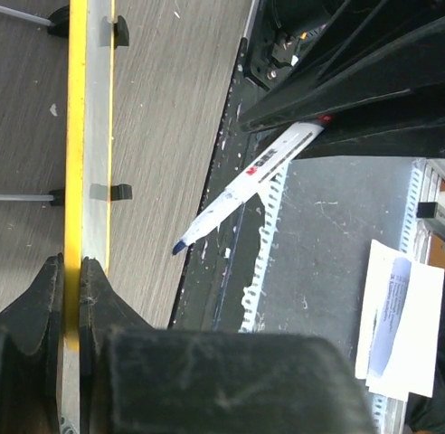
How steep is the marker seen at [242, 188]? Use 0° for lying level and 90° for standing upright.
19°

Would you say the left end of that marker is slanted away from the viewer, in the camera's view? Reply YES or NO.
NO

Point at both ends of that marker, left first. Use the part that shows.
[173, 254] and [323, 111]

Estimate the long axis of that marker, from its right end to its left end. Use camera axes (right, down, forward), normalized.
x=-0.67, y=0.68, z=-0.29

